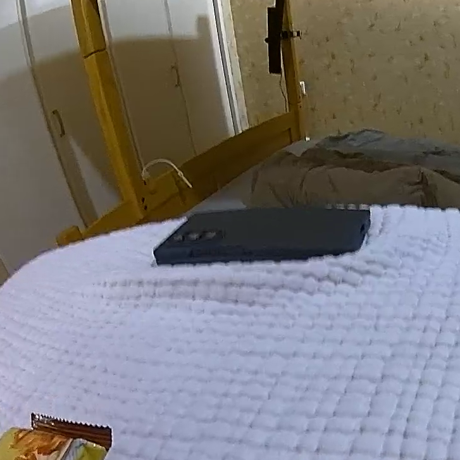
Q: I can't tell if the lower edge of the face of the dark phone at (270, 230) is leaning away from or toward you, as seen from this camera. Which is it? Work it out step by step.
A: Normal (right, down, forward): x=-0.24, y=-0.88, z=-0.41
Result: toward me
